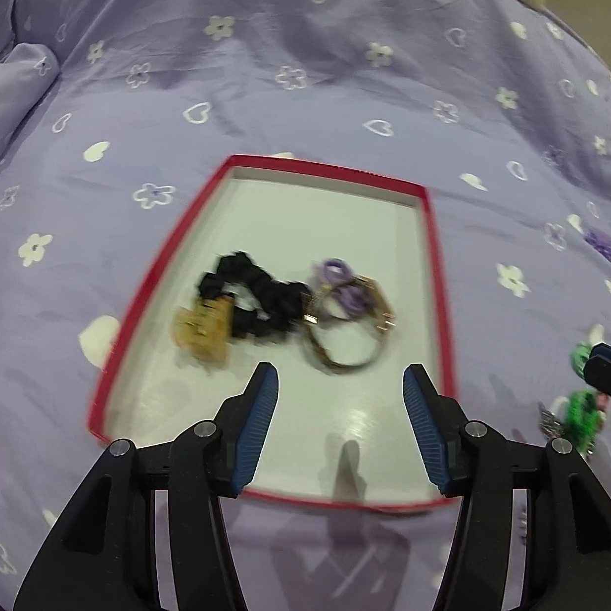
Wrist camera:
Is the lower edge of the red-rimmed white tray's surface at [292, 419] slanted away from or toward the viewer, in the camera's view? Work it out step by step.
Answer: Normal (right, down, forward): x=0.07, y=-0.55, z=-0.83
Result: toward the viewer
